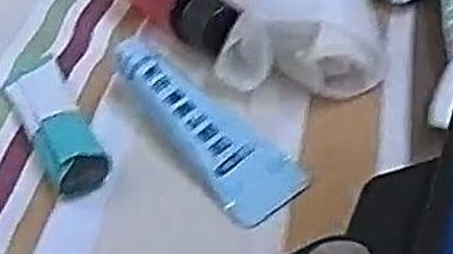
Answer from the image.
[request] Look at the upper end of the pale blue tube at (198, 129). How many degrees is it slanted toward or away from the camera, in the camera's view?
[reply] away from the camera by 44°
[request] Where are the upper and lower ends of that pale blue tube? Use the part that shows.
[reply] (117, 43) and (282, 211)
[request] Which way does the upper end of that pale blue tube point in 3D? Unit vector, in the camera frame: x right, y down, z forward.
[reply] [-0.55, -0.51, 0.66]
